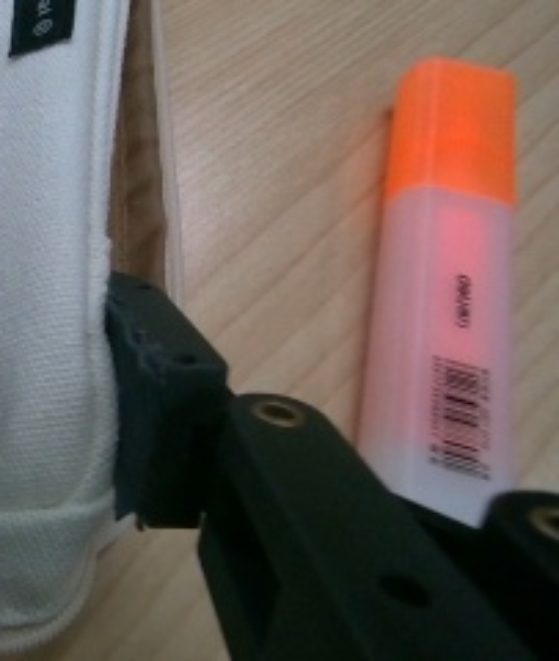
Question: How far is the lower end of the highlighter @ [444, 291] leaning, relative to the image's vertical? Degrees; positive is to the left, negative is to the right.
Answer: 4

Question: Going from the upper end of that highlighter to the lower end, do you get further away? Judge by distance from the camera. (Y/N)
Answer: N

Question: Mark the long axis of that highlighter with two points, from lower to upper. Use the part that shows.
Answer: [430, 515] and [460, 53]

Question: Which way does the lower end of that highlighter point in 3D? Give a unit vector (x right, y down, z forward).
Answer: (-0.13, 0.89, -0.44)

